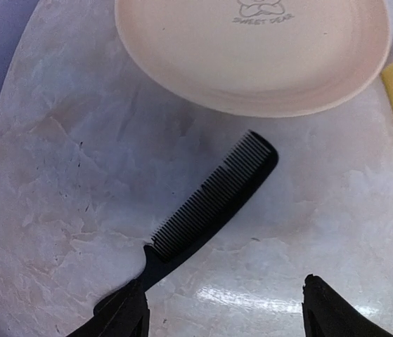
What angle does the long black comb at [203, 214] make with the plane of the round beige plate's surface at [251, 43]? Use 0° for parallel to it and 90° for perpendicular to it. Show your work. Ends: upper [267, 142]; lower [137, 285]
Axis, lower to upper (right, down, forward): x=0.66, y=-0.75, z=-0.07
Other normal: x=-0.13, y=-0.02, z=-0.99
Result: 0 degrees
